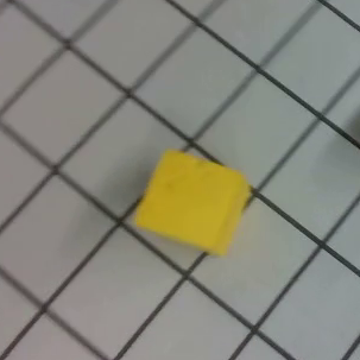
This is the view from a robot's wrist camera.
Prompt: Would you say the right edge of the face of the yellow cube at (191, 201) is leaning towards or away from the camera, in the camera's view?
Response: Towards the camera

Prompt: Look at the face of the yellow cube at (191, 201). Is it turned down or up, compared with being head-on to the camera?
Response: Up

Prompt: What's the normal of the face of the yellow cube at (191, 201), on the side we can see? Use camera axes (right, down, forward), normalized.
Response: x=-0.22, y=-0.26, z=-0.94

